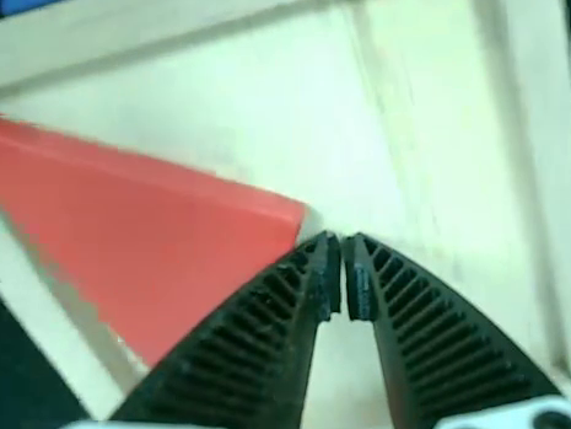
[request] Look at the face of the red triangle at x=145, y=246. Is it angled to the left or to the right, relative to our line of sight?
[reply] left
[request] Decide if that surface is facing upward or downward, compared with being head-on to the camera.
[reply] down
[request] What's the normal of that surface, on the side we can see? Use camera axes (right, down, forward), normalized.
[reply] (-0.11, 0.53, -0.84)
